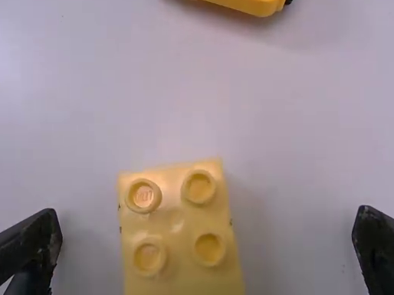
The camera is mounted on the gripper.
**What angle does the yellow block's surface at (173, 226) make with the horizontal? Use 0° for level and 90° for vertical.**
5°.

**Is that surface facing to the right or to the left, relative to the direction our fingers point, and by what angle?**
7° right.

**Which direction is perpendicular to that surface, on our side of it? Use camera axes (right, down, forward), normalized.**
[0.05, -0.16, -0.99]

